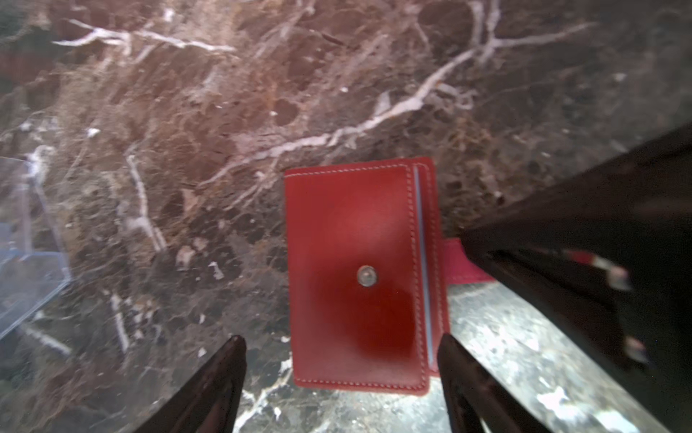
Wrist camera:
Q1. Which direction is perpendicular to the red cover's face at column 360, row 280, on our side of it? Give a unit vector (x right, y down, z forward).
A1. [-0.19, -0.01, -0.98]

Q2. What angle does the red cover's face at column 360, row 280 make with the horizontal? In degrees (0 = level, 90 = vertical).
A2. 0°.

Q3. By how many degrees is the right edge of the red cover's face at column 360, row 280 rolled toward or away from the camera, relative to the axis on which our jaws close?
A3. Toward by 13°.

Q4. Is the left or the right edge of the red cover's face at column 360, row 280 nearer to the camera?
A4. Right.

